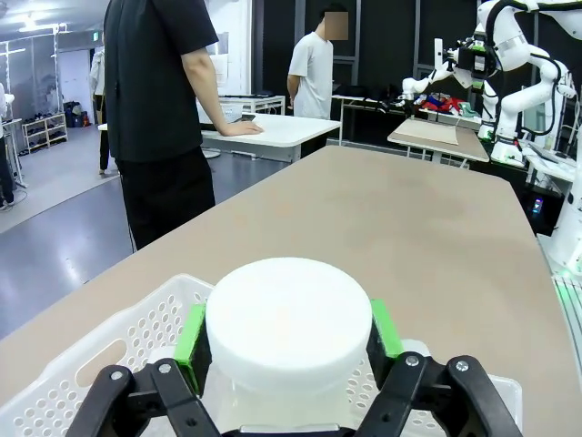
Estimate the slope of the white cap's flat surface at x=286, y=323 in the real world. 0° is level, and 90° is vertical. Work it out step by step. Normal (right, down, forward): x=-0.01, y=-0.88, z=-0.48
Up: x=0.02, y=-0.90, z=-0.43
Result: 4°
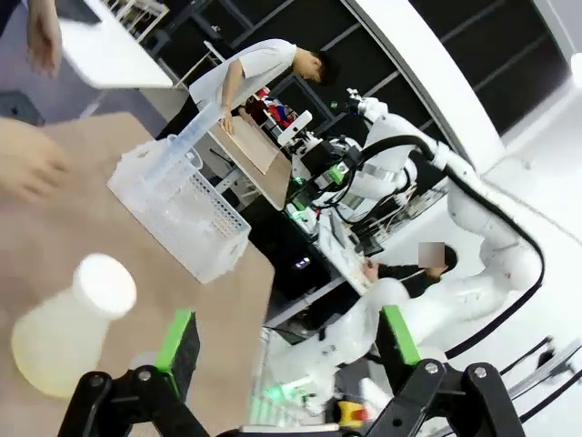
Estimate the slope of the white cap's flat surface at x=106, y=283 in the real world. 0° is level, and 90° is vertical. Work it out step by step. Normal (right, down, forward): x=0.76, y=-0.56, z=-0.34
Up: x=0.75, y=-0.60, z=-0.27
Result: 5°
